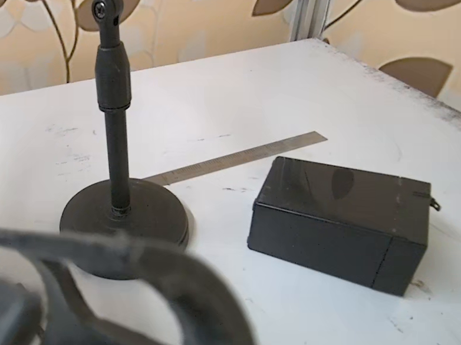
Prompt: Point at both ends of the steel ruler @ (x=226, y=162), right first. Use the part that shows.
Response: (x=326, y=134) and (x=142, y=185)

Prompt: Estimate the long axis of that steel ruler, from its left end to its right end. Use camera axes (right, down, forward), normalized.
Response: [0.84, -0.23, 0.50]

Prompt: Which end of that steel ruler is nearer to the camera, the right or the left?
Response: The left end

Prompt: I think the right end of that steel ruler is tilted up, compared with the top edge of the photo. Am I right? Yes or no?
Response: Yes

